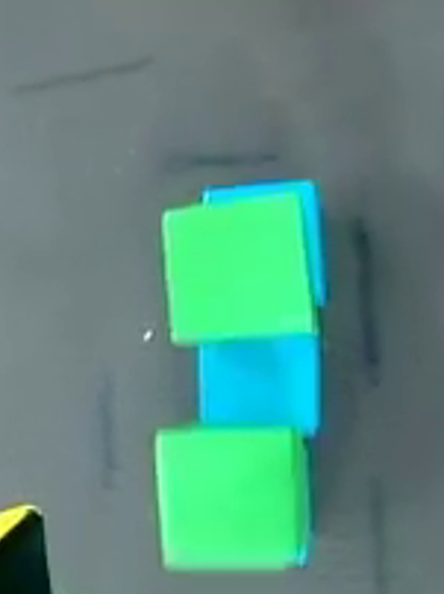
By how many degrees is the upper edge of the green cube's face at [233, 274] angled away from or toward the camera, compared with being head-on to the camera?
Away by 7 degrees.

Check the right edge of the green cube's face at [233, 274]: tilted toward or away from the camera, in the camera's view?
Toward.

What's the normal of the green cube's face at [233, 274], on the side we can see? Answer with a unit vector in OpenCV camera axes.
[-0.20, -0.08, -0.98]

